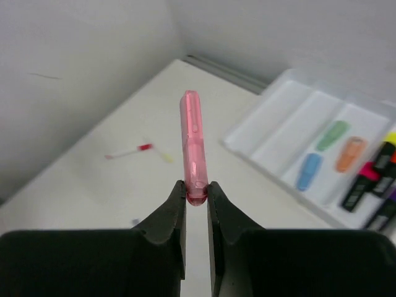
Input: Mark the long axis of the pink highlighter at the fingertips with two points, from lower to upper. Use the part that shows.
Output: (198, 205) and (189, 90)
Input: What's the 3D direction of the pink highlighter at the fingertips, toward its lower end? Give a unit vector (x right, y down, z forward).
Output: (0.08, 0.82, -0.57)
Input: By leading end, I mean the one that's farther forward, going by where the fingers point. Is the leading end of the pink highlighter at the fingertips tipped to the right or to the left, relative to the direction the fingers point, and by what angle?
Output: Left by 4°
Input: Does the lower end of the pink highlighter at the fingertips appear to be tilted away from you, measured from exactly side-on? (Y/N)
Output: N
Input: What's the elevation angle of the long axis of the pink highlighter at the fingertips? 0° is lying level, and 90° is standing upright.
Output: 1°
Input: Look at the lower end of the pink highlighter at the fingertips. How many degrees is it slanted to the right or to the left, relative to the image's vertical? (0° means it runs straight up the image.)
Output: Right by 5°
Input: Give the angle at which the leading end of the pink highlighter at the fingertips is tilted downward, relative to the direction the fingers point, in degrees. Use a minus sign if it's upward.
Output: -7
